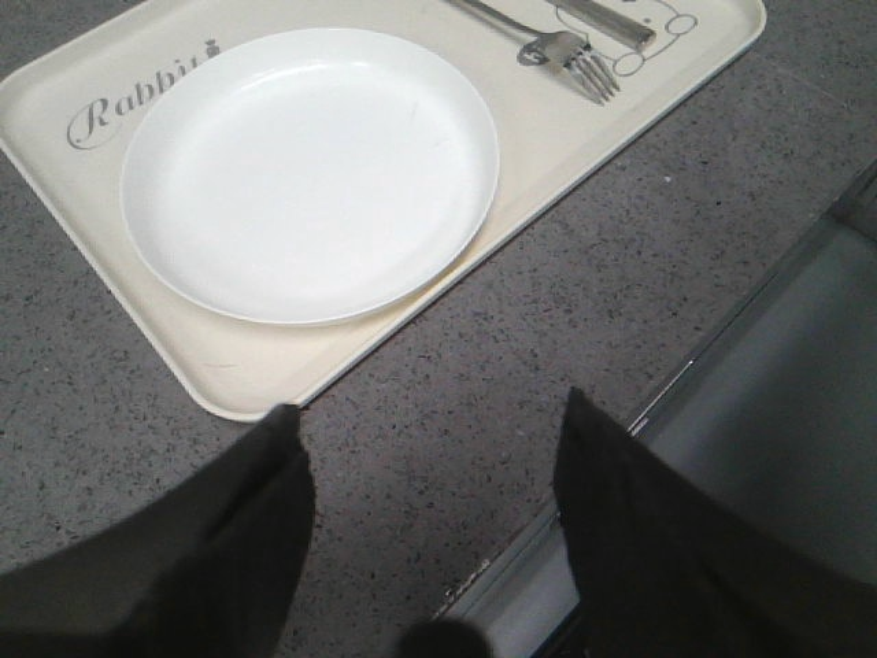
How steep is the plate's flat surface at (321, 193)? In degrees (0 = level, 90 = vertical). 1 deg.
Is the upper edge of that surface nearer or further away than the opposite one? Further away.
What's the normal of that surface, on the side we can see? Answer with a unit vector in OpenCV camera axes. x=-0.04, y=-0.45, z=-0.89
